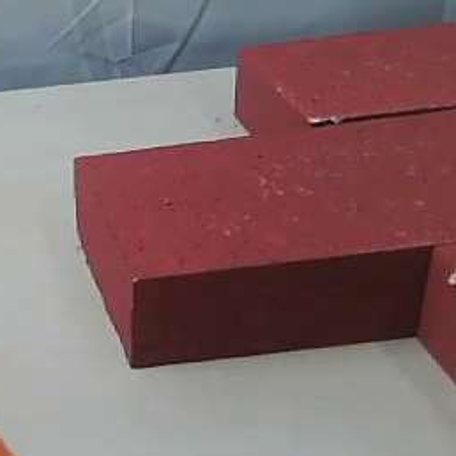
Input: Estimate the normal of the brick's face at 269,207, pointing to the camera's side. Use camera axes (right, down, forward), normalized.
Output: (0.06, -0.85, -0.53)
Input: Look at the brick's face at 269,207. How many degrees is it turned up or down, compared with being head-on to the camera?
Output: Up by 59°
